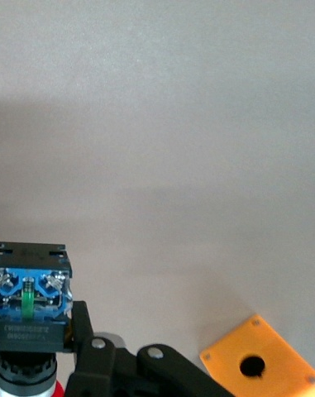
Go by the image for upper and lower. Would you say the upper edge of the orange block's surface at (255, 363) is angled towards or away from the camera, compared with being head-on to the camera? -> away from the camera
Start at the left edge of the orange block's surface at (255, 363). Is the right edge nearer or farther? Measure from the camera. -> nearer
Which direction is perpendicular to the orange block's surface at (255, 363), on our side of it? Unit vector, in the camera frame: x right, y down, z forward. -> x=-0.57, y=-0.67, z=-0.47
